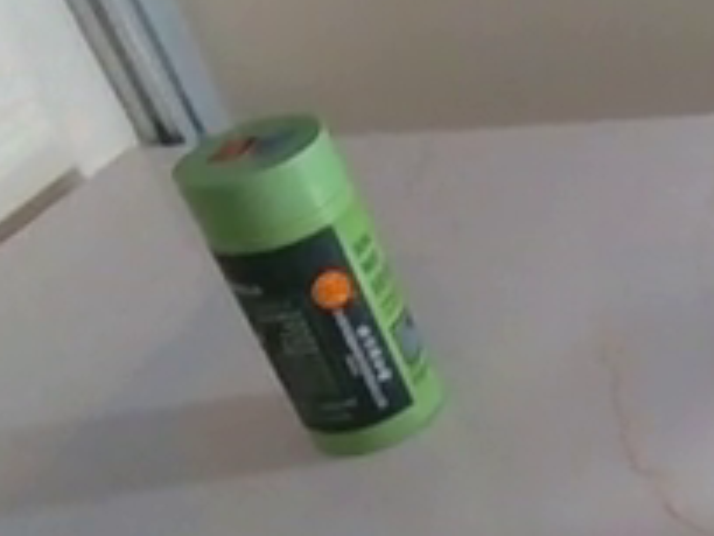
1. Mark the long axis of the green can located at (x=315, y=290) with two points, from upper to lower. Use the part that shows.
(x=233, y=129) and (x=392, y=442)
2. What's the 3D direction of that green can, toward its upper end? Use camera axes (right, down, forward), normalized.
x=-0.37, y=-0.84, z=-0.41
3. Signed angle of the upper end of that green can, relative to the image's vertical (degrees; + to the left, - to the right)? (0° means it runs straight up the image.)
27
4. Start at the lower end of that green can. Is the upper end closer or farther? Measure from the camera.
closer
